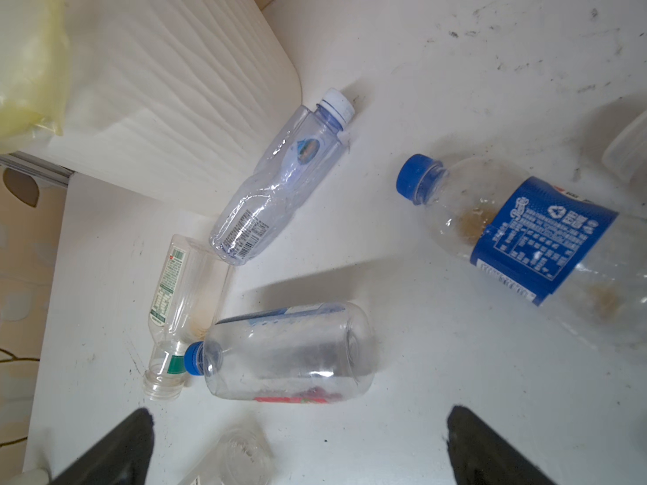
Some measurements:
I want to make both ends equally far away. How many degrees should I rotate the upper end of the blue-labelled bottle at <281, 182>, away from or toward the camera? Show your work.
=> Ends: upper <345, 97>; lower <223, 259>
Axis, lower to upper (right, down, forward): (0.65, -0.75, -0.07)
Result: turn it 2 deg away from the camera
